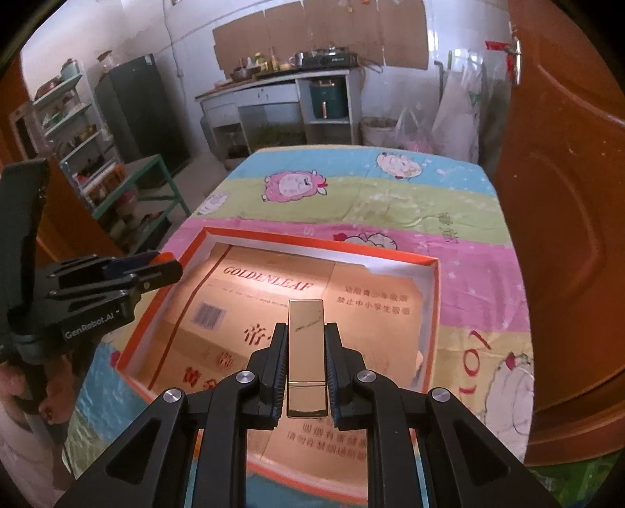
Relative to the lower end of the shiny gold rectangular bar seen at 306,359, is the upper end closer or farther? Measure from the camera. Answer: farther
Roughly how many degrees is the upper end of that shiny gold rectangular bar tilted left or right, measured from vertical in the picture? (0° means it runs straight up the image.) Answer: left by 2°
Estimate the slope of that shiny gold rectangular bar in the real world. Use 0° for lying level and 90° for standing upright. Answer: 0°
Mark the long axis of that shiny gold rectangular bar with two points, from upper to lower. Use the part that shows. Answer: 304,299 and 309,418
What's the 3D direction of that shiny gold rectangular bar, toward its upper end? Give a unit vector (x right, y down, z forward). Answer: (-0.05, -0.73, 0.68)
